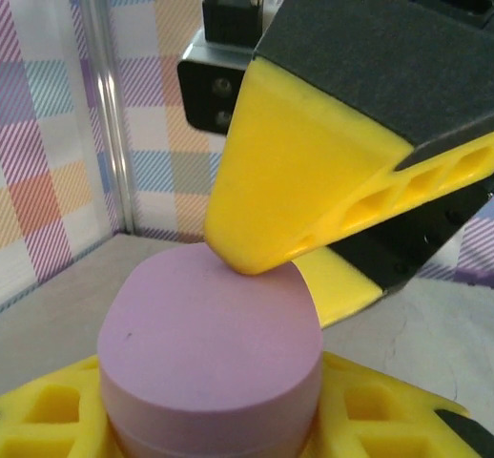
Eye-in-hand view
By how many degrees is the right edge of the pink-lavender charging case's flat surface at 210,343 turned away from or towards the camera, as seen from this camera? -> 1 deg away.
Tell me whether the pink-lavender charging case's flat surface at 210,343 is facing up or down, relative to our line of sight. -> Up.
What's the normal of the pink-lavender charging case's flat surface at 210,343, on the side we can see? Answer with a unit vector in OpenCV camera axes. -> (0.05, -0.89, -0.46)
